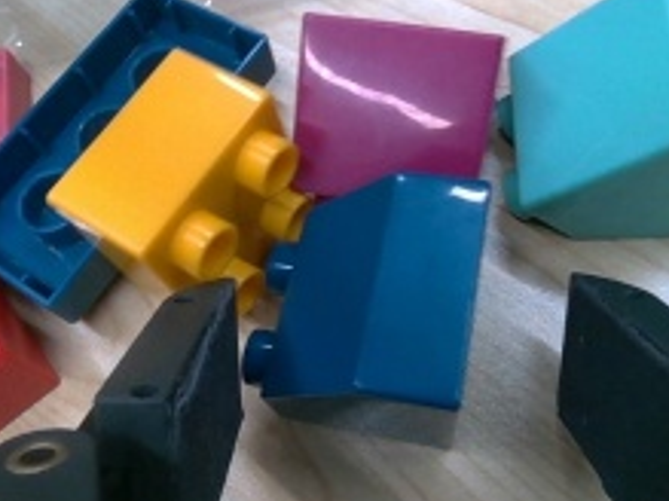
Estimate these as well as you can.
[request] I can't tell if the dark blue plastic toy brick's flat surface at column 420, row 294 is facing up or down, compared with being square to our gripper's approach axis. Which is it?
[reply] up
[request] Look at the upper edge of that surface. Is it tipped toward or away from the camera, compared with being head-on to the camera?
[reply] away
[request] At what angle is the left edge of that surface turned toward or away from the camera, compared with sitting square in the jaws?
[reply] away by 7°
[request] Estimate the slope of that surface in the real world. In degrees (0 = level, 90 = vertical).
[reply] 2°
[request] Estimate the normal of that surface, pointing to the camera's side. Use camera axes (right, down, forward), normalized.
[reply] [-0.13, -0.39, -0.91]
